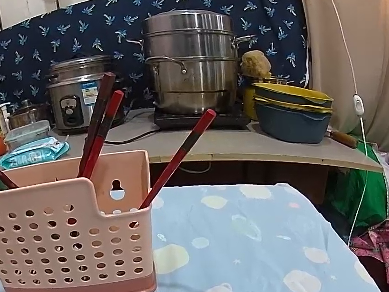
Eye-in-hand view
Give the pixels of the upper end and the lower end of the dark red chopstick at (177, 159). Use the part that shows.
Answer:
(213, 110) and (141, 209)
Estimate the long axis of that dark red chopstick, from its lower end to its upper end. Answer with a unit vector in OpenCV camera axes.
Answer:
x=0.53, y=-0.71, z=-0.47
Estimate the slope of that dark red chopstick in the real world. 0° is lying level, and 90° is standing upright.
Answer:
54°
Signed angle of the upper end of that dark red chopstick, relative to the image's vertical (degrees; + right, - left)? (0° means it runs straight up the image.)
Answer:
36
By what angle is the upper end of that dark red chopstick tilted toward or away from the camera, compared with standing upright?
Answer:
19° toward the camera
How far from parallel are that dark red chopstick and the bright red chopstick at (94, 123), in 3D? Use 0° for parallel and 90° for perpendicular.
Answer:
12°
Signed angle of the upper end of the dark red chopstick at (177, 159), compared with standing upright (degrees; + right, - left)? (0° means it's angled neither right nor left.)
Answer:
32
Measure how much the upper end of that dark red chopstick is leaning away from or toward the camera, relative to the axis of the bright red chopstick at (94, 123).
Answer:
9° toward the camera
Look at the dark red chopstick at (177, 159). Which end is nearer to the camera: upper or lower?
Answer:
The upper end
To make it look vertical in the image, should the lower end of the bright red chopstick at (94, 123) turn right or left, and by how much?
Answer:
Turn it 17° right
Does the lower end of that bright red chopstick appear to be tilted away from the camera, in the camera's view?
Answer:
Yes
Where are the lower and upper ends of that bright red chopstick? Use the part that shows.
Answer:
(79, 176) and (111, 72)
